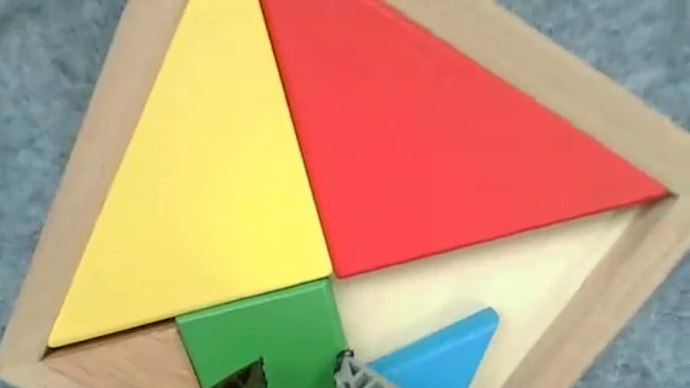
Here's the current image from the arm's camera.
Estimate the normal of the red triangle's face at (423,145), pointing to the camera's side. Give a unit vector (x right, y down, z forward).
[0.04, 0.16, -0.99]
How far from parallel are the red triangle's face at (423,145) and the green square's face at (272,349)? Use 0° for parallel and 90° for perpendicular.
2 deg
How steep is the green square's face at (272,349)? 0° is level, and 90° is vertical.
1 deg
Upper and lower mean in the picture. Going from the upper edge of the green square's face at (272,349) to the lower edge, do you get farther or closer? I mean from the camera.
farther
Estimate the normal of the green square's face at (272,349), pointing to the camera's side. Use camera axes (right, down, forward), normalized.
[0.06, 0.18, -0.98]
